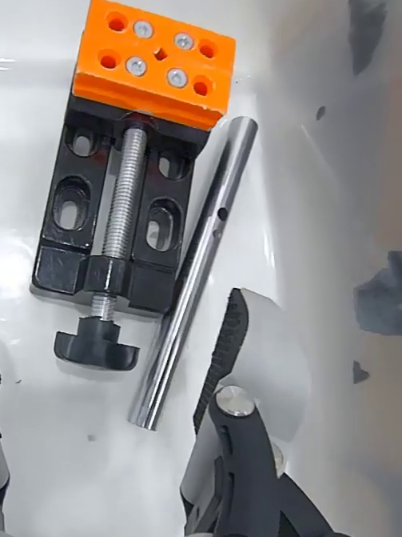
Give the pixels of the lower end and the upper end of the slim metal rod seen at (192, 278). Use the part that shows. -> (140, 427) and (246, 117)
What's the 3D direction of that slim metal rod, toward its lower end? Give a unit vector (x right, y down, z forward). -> x=-0.31, y=0.92, z=-0.24
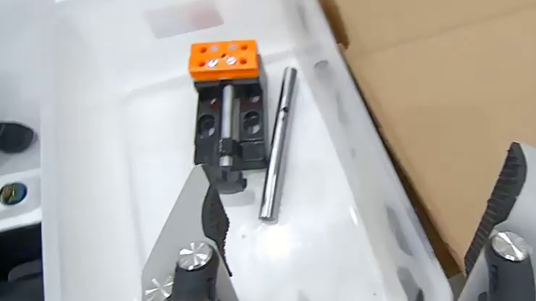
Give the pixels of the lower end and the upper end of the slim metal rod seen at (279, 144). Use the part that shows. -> (267, 221) and (290, 67)
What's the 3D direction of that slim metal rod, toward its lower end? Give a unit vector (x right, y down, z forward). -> x=-0.15, y=0.93, z=-0.34
